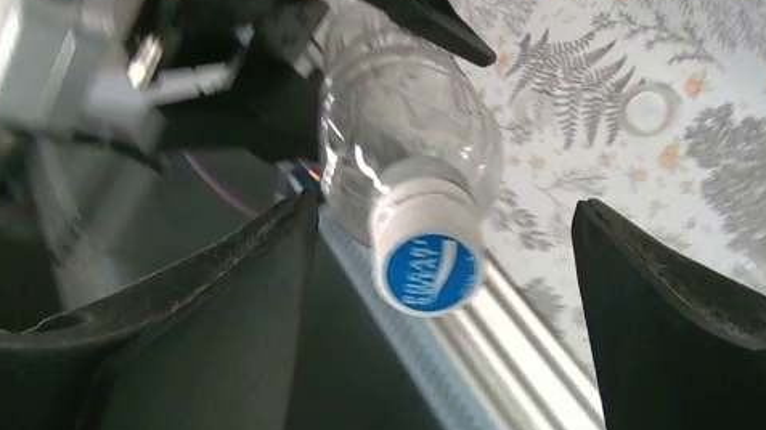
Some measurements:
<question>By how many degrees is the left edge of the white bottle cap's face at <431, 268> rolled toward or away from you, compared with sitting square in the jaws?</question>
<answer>0 degrees.</answer>
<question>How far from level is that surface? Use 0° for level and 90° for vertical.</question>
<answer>50 degrees.</answer>
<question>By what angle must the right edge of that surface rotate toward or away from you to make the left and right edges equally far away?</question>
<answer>Turn it away from me by 2 degrees.</answer>
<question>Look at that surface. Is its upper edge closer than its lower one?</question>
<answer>Yes.</answer>
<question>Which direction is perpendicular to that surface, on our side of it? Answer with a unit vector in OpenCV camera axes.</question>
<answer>x=-0.09, y=0.50, z=-0.86</answer>
